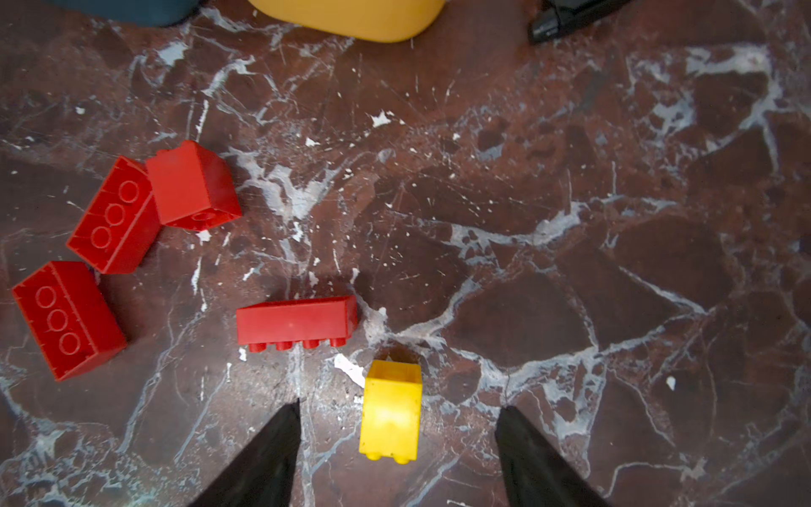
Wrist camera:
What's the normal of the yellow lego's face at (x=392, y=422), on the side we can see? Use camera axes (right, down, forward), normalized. x=-0.03, y=-0.03, z=-1.00
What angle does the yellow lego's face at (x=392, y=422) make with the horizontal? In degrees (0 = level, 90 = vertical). 1°
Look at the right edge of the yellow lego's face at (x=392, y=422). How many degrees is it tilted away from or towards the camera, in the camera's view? Towards the camera by 5°
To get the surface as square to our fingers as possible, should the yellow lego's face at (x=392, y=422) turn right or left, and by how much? Turn it right by 5°
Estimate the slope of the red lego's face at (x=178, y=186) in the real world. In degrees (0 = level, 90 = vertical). 0°
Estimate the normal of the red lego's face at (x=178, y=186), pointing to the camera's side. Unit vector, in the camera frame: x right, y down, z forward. x=-0.02, y=-0.04, z=-1.00
